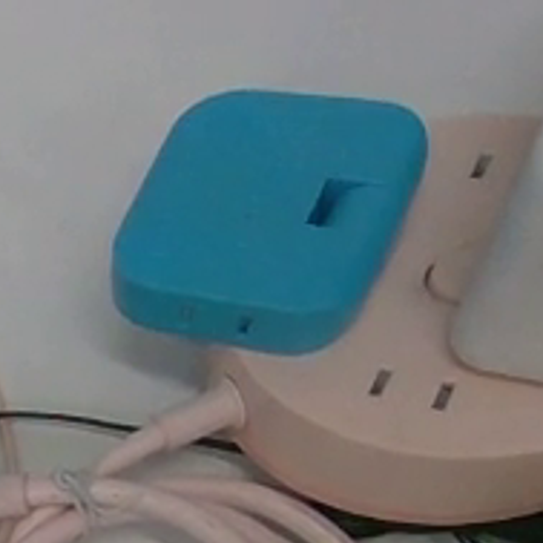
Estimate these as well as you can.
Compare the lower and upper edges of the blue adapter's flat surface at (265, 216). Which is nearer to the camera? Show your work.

Normal (right, down, forward): x=0.10, y=-0.56, z=-0.82
Result: The lower edge.

